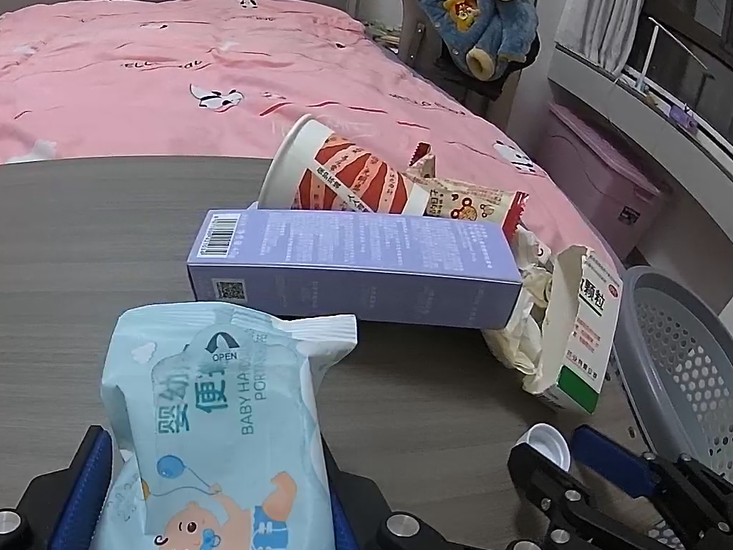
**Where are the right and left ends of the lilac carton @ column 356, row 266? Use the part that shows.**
column 520, row 284 and column 188, row 256

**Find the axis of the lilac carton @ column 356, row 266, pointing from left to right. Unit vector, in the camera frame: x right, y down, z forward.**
(1.00, 0.07, 0.05)

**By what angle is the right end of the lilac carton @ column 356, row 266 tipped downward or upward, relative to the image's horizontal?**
5 degrees down

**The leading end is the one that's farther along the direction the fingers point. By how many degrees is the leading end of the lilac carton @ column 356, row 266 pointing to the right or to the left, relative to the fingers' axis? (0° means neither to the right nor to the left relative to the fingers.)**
71 degrees left

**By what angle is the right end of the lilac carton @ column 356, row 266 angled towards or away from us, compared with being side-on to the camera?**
2 degrees away

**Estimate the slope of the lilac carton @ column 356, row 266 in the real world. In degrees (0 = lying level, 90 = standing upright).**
12 degrees

